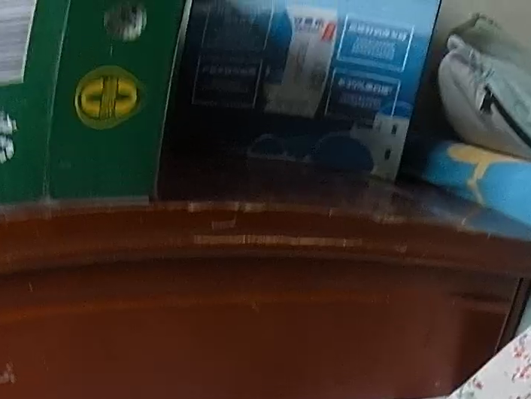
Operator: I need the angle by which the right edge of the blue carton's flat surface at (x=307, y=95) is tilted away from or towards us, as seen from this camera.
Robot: Towards by 6°.
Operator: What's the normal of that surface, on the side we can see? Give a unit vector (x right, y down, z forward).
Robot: x=-0.16, y=0.15, z=-0.97
